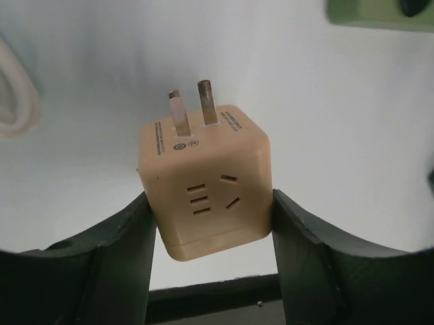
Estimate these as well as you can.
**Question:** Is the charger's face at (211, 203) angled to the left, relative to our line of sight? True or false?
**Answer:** False.

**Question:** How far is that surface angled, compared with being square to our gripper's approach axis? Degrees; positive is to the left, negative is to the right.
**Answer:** -12

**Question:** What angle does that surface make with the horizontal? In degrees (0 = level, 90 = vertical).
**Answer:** 10 degrees.

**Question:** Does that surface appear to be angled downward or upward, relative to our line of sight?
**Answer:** Down.

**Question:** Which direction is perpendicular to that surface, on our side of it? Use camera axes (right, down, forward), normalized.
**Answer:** (0.19, 0.46, -0.87)

